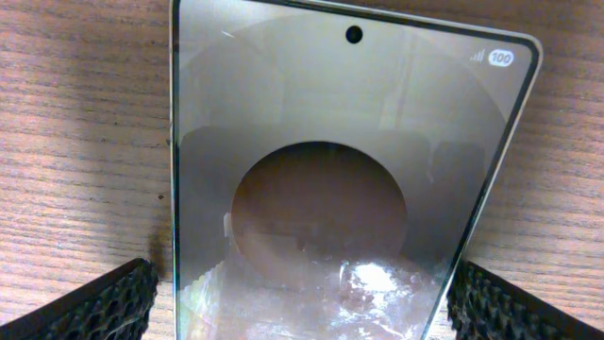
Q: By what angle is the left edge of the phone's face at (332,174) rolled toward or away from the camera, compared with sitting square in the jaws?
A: 1° away from the camera
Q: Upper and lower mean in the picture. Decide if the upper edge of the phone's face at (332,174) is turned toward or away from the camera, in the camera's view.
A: Toward the camera
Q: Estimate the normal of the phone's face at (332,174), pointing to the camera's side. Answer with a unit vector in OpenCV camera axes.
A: [-0.03, 0.38, -0.93]
